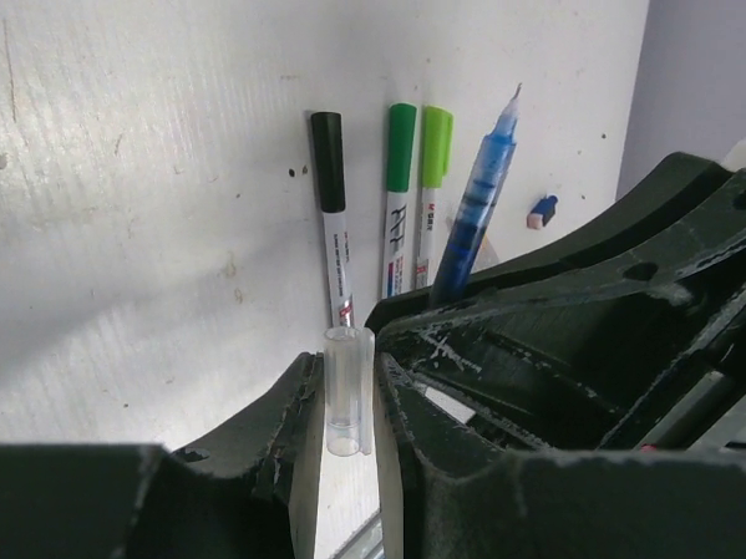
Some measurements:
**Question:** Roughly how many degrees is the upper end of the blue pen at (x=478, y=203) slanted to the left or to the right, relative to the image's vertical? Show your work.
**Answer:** Ends: upper (x=521, y=85); lower (x=439, y=308)
Result: right by 20 degrees

